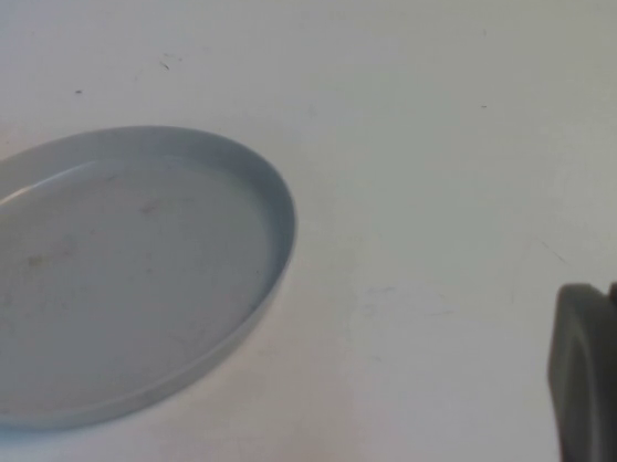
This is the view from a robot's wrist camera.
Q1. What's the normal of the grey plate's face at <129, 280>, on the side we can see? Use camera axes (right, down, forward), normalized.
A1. [-0.08, -0.72, -0.69]

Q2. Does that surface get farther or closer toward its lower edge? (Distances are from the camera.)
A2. closer

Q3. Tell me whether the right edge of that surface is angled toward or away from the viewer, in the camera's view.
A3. toward

